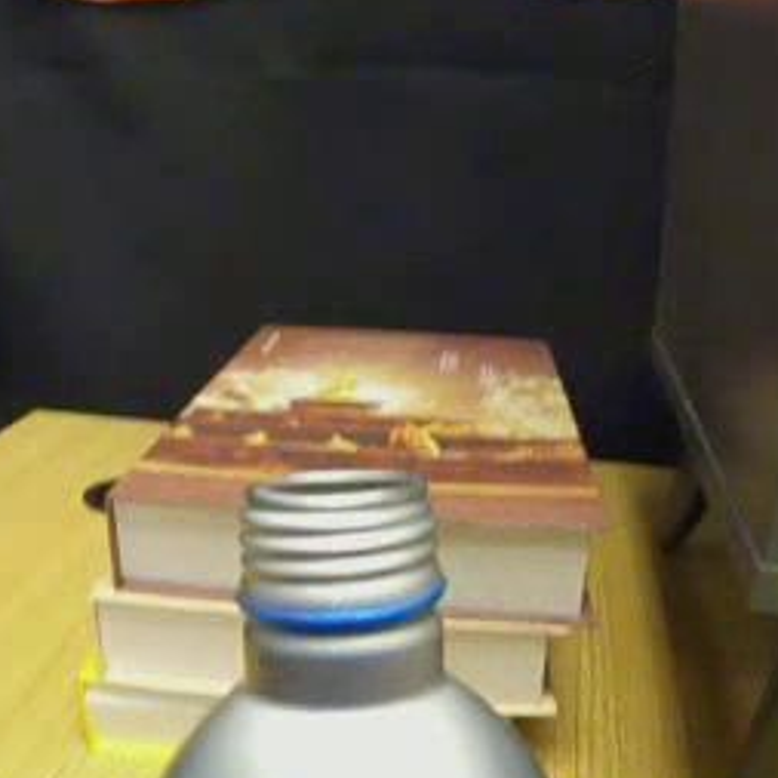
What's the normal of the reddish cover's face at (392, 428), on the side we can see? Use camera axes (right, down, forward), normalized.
(0.05, -0.94, -0.35)
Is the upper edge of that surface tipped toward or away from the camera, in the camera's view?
Away
